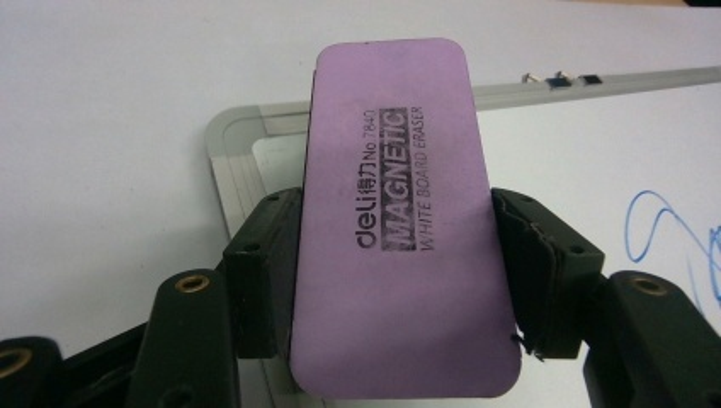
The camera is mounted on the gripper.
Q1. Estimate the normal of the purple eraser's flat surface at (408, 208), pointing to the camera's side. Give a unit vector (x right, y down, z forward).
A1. [-0.02, -0.43, -0.90]

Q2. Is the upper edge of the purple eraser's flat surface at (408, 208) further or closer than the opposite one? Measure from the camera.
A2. further

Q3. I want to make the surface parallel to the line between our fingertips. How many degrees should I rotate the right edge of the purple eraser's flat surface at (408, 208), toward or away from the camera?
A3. turn it away from the camera by 1°

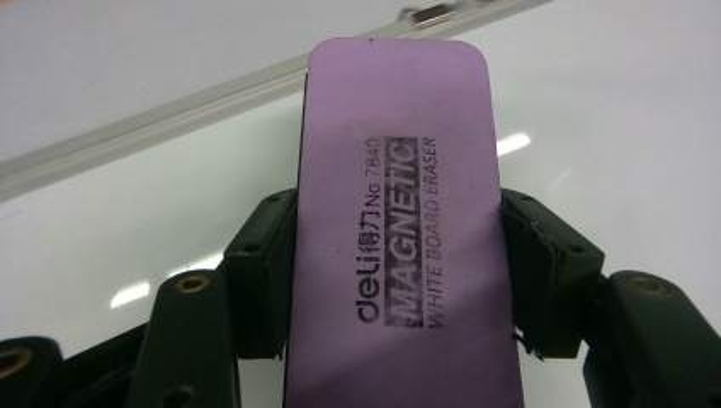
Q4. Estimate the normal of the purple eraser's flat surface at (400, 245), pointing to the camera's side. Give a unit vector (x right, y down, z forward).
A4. [0.01, -0.31, -0.95]

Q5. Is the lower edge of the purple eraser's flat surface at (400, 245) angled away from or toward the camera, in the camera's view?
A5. toward

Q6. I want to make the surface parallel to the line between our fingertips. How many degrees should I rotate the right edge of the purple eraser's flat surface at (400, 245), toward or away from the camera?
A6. turn it toward the camera by 1°

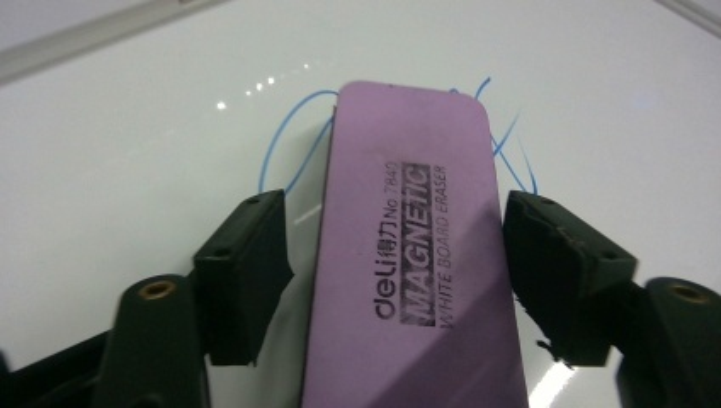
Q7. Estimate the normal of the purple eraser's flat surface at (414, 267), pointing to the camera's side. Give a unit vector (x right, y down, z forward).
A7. [0.10, -0.47, -0.88]

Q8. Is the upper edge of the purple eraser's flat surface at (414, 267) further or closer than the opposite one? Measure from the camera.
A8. further

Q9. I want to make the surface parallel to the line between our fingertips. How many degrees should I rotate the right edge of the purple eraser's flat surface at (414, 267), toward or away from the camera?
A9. turn it toward the camera by 5°

